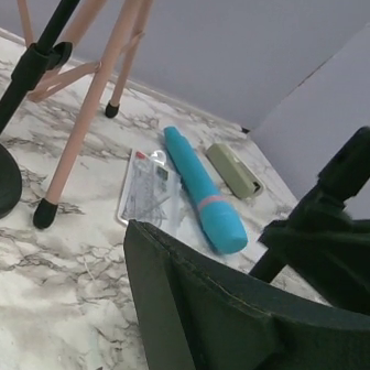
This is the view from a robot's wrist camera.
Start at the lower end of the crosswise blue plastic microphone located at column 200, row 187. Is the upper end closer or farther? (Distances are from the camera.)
farther

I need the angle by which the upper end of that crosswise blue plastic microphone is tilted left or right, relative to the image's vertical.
29° left

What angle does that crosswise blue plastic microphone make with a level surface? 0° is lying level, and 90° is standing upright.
4°

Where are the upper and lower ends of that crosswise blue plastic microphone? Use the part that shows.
column 167, row 127 and column 235, row 252

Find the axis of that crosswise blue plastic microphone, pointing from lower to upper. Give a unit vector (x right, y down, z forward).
[-0.32, -0.68, 0.66]

